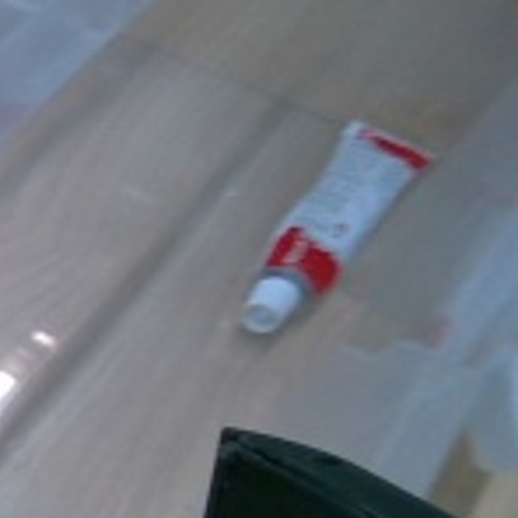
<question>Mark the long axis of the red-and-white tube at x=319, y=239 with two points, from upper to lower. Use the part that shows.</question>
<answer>x=395, y=132 and x=254, y=334</answer>
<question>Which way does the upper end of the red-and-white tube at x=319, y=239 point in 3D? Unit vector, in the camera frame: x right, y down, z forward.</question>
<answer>[0.35, -0.58, 0.73]</answer>
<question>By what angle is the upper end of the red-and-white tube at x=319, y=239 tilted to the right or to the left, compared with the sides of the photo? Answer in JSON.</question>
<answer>{"direction": "right", "degrees": 35}</answer>
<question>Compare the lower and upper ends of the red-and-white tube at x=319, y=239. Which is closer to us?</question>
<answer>Lower.</answer>
